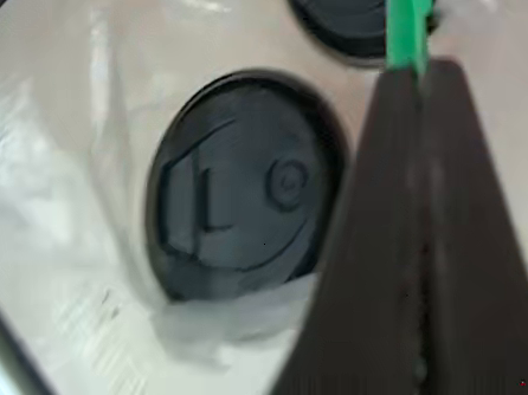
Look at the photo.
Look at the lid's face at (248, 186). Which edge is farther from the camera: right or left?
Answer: left
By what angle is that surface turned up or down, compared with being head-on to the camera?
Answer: 5° up
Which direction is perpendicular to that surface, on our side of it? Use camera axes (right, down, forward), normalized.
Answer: x=-0.24, y=-0.07, z=-0.97
